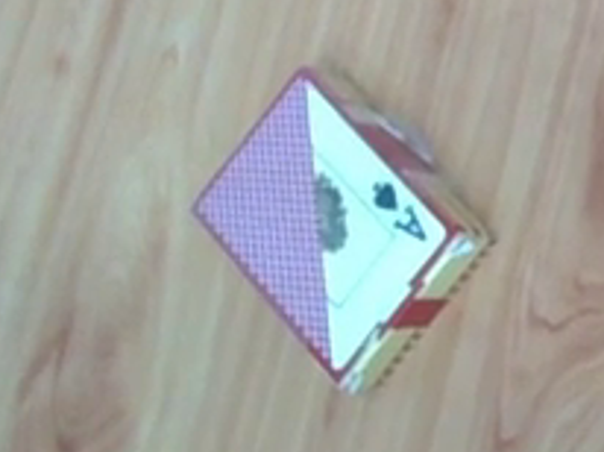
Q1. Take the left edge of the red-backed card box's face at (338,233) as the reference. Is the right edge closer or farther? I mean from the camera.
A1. Closer

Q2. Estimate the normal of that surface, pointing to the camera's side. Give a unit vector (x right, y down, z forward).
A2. [-0.66, -0.09, -0.75]

